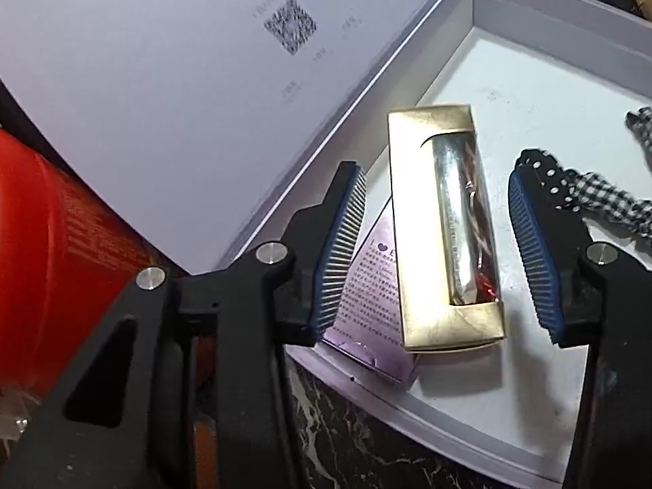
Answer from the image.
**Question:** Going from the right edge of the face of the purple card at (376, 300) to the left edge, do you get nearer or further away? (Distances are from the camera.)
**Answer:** Further away

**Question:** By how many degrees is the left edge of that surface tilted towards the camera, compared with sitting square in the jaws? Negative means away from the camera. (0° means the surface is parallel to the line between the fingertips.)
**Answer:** -8

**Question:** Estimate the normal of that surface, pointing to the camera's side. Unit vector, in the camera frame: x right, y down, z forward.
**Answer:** (-0.34, -0.26, -0.90)

